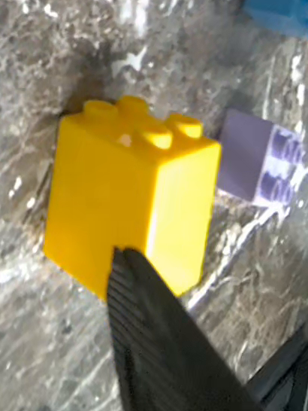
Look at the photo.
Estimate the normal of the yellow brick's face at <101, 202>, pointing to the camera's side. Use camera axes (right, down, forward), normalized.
(-0.51, 0.26, -0.82)
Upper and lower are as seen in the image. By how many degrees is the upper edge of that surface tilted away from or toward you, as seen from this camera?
Toward by 18°.
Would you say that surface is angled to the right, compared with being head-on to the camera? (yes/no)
No.
